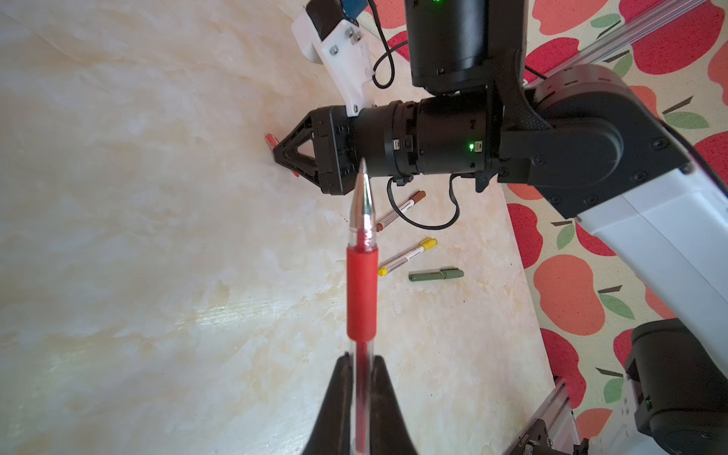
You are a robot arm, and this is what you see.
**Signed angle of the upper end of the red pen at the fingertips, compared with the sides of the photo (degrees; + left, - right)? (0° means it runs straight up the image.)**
-1

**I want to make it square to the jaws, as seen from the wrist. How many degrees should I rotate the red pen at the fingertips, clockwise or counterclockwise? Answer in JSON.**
{"turn": "counterclockwise", "degrees": 1}

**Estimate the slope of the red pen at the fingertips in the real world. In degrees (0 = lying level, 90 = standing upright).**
22 degrees

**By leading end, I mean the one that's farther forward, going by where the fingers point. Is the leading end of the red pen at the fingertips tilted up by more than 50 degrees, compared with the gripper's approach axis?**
Yes

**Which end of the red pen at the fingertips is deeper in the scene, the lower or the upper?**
The lower end

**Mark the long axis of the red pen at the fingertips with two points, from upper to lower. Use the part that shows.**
363,158 and 360,454

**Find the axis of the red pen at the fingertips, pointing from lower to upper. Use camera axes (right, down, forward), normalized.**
[0.01, -0.99, -0.16]

